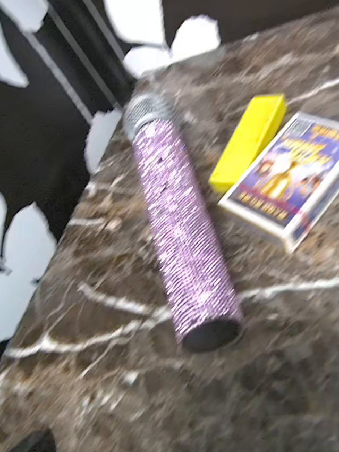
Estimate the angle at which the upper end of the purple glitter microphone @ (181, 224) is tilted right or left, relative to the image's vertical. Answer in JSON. {"direction": "left", "degrees": 15}
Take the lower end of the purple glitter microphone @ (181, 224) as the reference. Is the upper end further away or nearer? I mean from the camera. Further away.
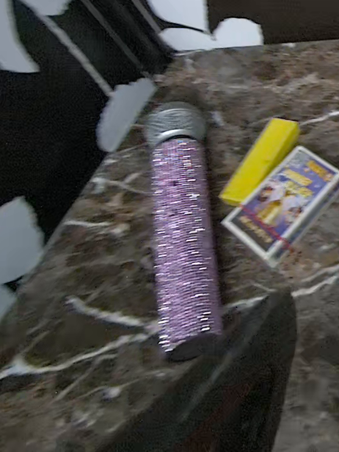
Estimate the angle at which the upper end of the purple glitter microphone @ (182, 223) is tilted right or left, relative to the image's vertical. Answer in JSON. {"direction": "left", "degrees": 5}
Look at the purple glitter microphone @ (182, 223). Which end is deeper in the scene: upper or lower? Upper.
